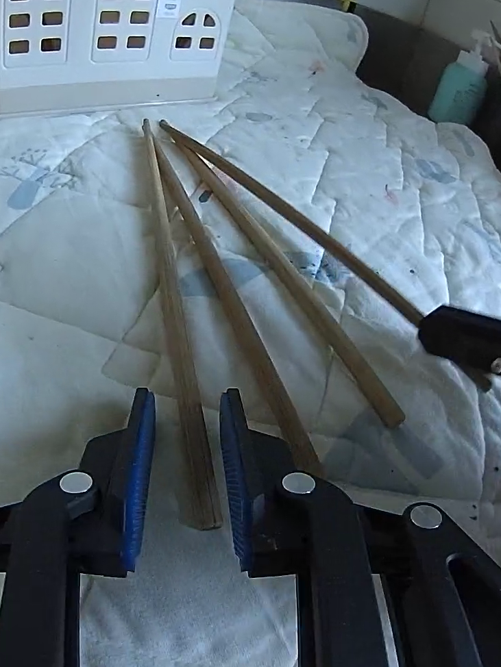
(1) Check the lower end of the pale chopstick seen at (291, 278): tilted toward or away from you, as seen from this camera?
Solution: toward me
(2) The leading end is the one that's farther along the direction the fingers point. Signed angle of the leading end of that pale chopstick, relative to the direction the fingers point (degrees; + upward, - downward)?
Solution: 35
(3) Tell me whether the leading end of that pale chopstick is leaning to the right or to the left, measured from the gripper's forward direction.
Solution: to the left
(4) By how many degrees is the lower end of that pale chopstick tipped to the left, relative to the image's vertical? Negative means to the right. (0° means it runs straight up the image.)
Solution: -38
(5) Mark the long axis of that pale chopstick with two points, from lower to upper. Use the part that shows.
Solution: (398, 425) and (174, 137)
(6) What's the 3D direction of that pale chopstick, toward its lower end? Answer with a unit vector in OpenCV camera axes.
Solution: x=0.48, y=0.75, z=-0.46
